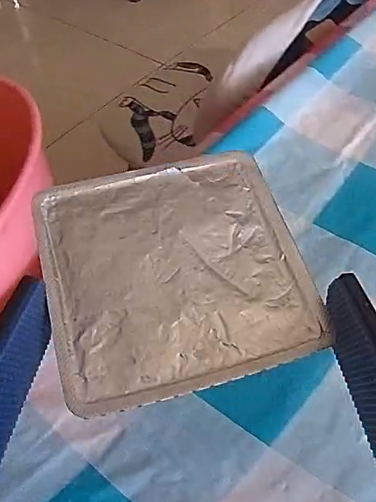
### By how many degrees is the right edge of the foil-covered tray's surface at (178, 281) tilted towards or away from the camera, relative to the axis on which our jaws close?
Away by 3 degrees

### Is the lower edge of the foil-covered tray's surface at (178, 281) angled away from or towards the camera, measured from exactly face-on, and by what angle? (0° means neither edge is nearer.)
Towards by 26 degrees

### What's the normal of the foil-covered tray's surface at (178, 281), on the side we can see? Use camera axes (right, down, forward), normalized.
(0.04, -0.49, -0.87)

